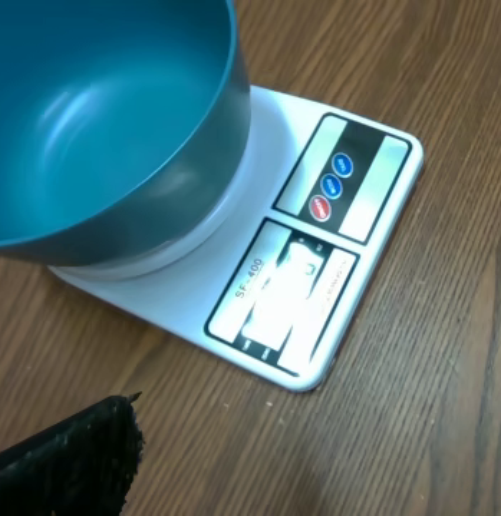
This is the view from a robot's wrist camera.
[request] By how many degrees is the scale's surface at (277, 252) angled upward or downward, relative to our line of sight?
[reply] 22° upward
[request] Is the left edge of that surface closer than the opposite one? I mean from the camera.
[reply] no
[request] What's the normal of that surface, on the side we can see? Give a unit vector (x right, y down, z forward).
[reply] [-0.28, -0.35, -0.90]
